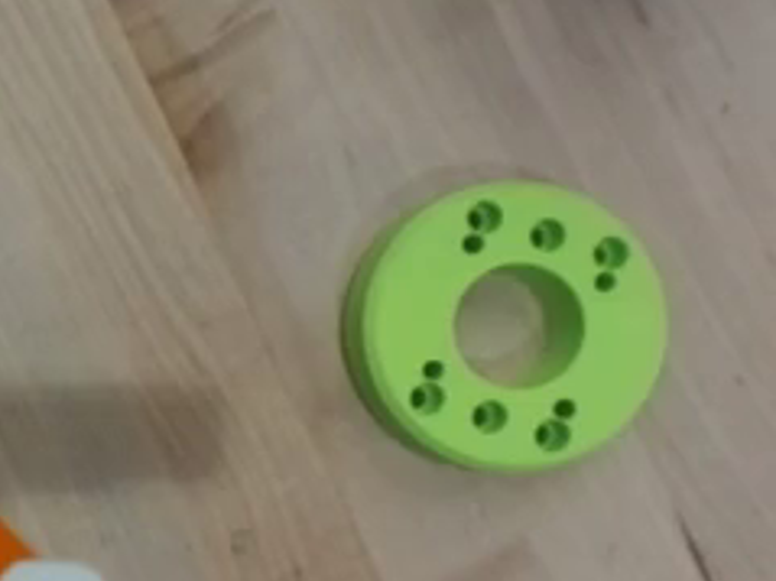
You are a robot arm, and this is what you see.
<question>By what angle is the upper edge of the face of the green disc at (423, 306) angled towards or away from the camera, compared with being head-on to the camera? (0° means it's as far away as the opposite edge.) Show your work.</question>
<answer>Normal (right, down, forward): x=0.40, y=-0.09, z=-0.91
Result: Away by 5 degrees.</answer>
